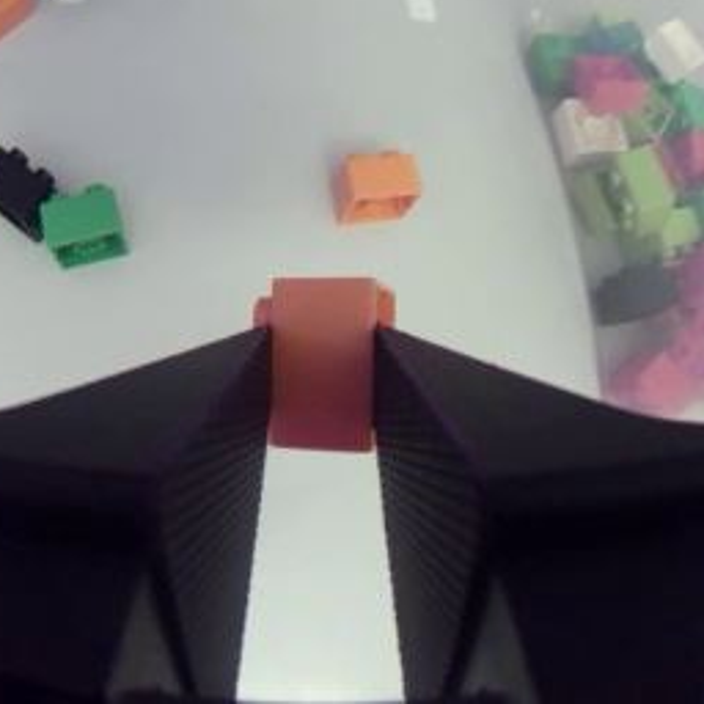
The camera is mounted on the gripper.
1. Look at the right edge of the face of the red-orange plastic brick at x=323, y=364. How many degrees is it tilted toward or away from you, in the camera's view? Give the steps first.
Normal (right, down, forward): x=-0.04, y=0.13, z=-0.99
Result: 5 degrees toward me
